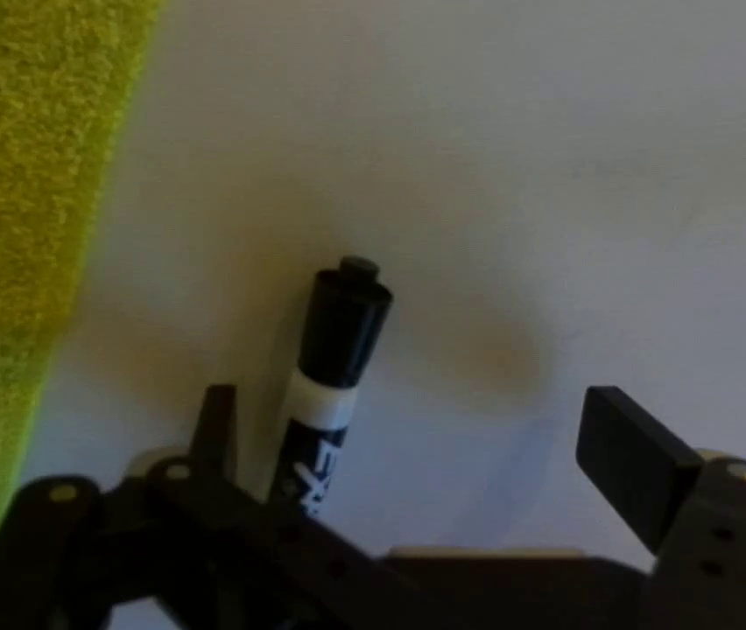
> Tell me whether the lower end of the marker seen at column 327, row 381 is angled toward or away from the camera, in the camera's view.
Away from the camera.
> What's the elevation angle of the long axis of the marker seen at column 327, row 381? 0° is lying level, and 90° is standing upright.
3 degrees.
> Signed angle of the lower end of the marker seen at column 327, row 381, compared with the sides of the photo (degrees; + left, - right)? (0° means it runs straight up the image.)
14
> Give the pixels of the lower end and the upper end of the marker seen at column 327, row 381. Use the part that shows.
column 294, row 510 and column 359, row 257
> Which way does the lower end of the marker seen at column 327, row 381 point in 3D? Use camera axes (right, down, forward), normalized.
(-0.24, 0.92, 0.32)
